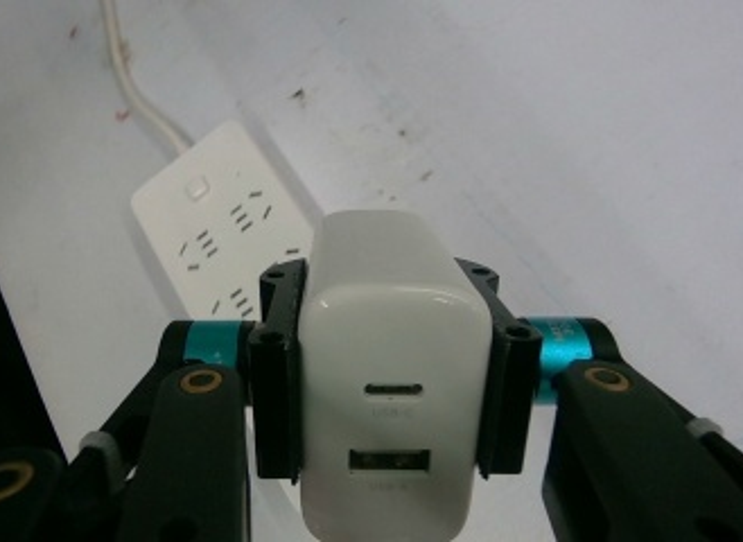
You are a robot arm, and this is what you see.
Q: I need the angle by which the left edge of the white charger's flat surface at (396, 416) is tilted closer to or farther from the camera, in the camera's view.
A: Closer by 8°.
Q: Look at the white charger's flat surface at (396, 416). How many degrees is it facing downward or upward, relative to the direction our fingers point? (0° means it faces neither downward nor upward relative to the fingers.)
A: Up by 1°.
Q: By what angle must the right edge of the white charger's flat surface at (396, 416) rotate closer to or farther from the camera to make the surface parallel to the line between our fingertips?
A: Turn it farther from the camera by 1°.
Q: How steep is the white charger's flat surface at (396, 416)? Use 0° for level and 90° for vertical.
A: 32°.
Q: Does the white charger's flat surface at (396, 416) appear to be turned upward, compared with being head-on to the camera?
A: No.
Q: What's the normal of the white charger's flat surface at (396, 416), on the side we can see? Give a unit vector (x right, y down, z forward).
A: [0.08, 0.29, -0.95]
